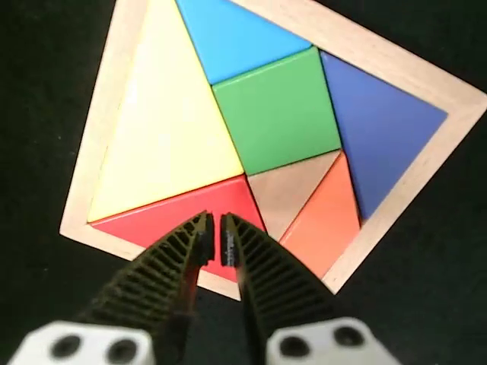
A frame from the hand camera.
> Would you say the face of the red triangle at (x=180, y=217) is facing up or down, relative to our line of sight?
down
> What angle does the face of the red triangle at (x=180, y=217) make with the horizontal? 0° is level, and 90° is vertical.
1°
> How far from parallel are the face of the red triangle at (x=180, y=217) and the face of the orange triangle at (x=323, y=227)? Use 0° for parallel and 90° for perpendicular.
1°
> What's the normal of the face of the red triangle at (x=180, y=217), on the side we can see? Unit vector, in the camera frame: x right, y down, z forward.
(-0.01, 0.46, -0.89)
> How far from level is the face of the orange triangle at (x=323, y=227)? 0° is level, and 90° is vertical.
2°
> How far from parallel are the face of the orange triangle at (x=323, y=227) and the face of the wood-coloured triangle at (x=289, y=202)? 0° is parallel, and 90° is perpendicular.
2°
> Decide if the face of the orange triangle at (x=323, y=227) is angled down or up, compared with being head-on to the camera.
down
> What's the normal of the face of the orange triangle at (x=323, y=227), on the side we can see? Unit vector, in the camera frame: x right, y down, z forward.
(0.00, 0.46, -0.89)
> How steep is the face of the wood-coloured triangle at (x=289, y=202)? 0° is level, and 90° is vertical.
3°
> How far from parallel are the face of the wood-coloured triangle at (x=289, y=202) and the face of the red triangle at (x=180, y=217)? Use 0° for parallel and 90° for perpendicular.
2°
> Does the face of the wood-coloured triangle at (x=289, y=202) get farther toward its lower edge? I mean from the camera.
yes
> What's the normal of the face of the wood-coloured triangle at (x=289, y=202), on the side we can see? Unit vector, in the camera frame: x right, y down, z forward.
(-0.02, 0.43, -0.90)
